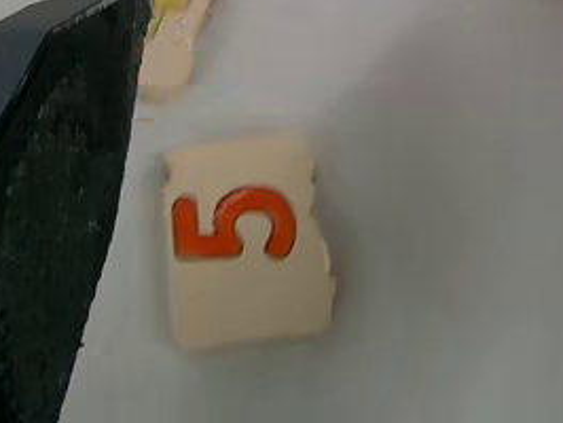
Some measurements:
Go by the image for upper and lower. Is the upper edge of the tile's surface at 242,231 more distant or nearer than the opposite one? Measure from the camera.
more distant
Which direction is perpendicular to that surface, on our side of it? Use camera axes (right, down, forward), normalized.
(0.03, -0.43, -0.90)
